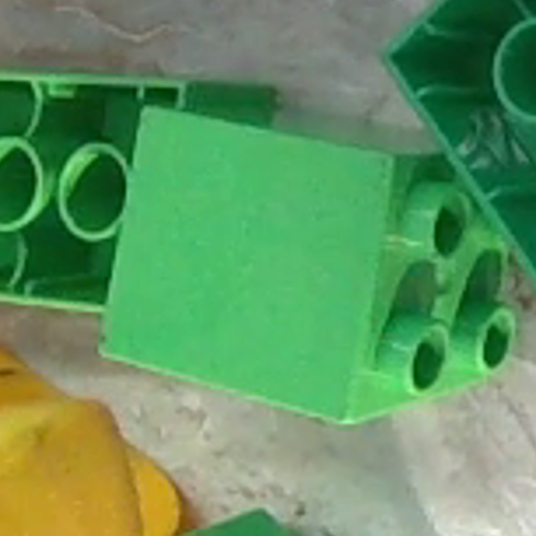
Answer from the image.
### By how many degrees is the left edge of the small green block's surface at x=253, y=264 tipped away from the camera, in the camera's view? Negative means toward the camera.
39

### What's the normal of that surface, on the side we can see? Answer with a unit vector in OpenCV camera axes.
(-0.61, 0.08, -0.79)

